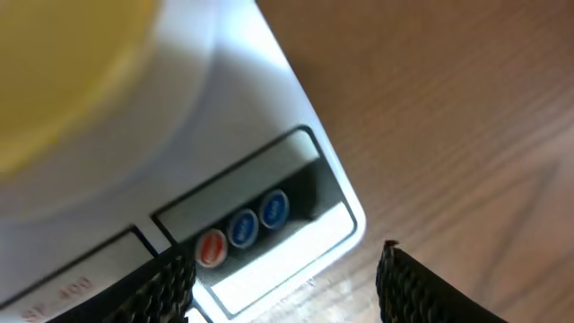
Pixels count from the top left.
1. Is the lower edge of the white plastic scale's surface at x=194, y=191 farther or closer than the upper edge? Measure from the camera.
farther
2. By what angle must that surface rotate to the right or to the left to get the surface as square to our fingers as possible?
turn it left by 18 deg
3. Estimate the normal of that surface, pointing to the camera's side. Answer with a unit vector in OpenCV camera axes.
[0.29, 0.12, -0.95]
